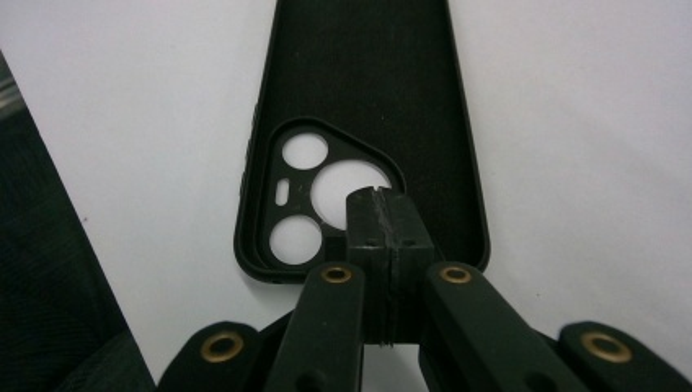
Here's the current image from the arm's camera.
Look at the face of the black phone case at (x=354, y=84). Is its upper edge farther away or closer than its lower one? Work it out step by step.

Normal (right, down, forward): (-0.01, -0.44, -0.90)
Result: Farther away

